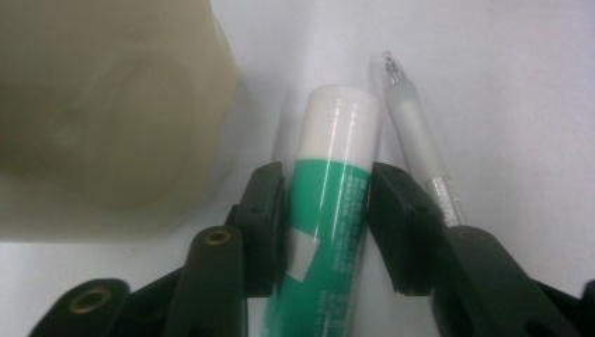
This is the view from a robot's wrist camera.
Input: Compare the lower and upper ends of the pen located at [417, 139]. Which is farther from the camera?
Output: Upper.
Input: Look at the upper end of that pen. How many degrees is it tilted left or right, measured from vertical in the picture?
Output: 22° left.
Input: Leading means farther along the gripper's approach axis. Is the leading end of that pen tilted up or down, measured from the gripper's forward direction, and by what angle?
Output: 55° up.
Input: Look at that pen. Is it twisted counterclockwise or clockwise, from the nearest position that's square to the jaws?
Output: Counterclockwise.
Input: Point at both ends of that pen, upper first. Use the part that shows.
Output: [382, 54] and [453, 226]
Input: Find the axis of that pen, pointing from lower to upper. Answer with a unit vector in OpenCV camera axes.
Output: x=-0.25, y=-0.92, z=0.30
